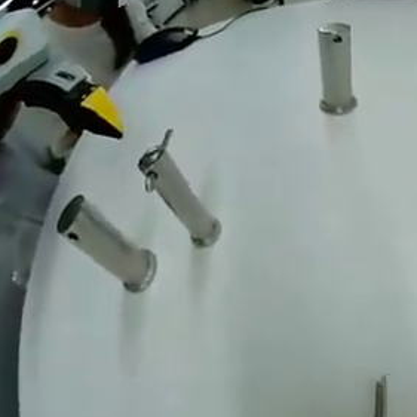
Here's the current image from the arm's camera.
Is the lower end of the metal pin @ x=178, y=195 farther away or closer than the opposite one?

Farther away.

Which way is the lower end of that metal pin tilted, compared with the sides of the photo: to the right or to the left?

Right.

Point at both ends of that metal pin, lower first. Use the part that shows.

x=214, y=243 and x=144, y=148

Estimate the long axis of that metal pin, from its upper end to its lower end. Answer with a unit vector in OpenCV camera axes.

(0.41, 0.58, 0.71)

